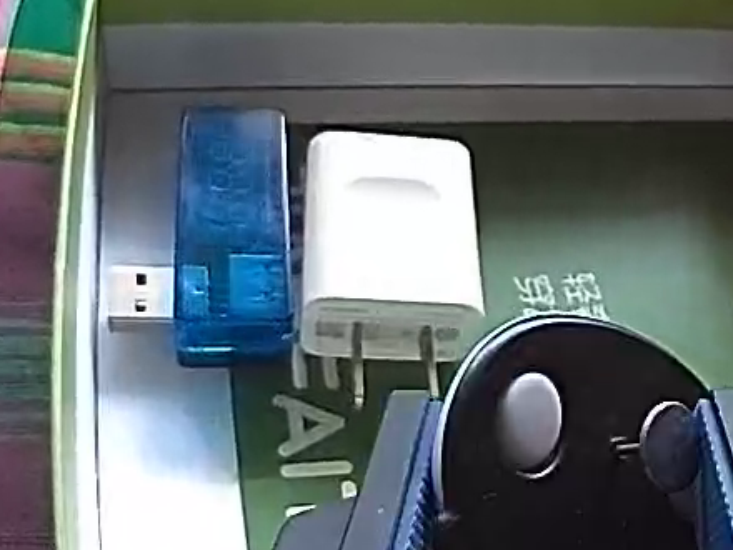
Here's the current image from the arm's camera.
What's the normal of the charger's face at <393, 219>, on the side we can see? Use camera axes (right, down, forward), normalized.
x=0.13, y=-0.56, z=-0.82
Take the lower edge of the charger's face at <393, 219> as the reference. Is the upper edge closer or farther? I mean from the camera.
farther
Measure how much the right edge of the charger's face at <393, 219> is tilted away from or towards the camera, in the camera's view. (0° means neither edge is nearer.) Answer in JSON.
{"direction": "away", "degrees": 11}
